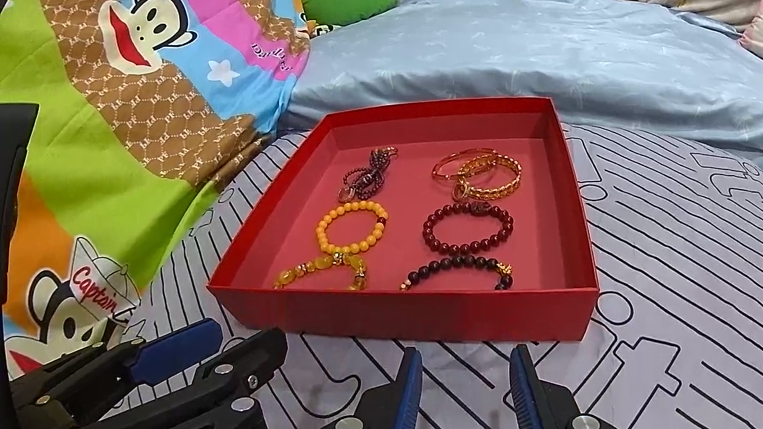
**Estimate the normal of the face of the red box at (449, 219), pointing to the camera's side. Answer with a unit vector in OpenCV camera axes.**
(-0.25, -0.75, -0.61)

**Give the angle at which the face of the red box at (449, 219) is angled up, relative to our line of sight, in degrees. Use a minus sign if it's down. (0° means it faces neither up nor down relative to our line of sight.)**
49

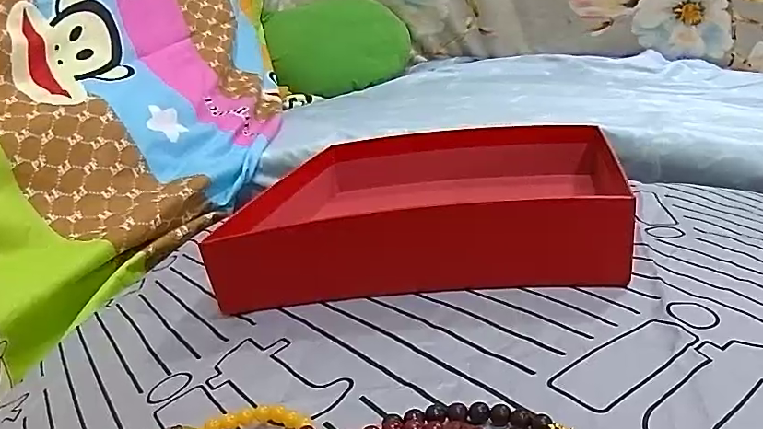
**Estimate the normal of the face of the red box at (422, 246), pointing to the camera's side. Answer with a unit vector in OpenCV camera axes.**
(-0.23, 0.35, -0.91)

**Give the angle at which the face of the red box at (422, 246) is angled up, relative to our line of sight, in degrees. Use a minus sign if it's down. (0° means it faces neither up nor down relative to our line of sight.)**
-24

